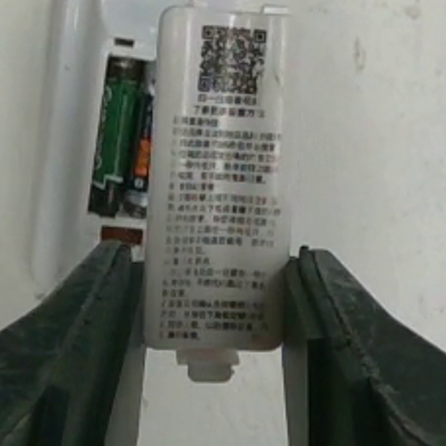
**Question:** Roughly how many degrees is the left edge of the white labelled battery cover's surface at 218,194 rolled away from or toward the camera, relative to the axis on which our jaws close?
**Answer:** 8 degrees toward

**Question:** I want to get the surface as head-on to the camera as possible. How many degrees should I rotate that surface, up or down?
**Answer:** Turn it 4 degrees up

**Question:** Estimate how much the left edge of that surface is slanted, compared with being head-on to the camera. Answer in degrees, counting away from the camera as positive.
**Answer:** -8

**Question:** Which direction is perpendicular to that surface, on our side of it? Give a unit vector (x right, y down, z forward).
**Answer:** x=0.14, y=0.11, z=-0.98

